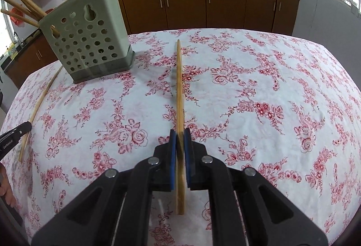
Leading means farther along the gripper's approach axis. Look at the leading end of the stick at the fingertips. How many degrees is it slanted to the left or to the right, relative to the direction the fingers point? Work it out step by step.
Ends: upper 179,39; lower 181,214
Axis, lower to upper (right, down, forward): x=-0.01, y=-0.87, z=0.49
Fingers: x=-0.01, y=-0.41, z=0.91
Result: to the left by 1°
